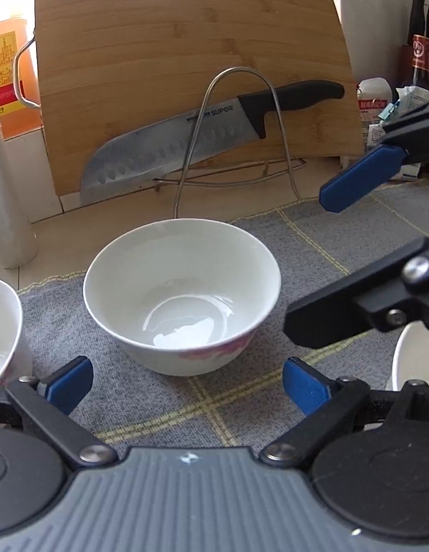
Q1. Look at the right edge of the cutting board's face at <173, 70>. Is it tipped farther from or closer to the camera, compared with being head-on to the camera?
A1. Farther.

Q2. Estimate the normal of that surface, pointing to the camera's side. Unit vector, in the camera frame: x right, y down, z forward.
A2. (0.33, 0.28, -0.90)

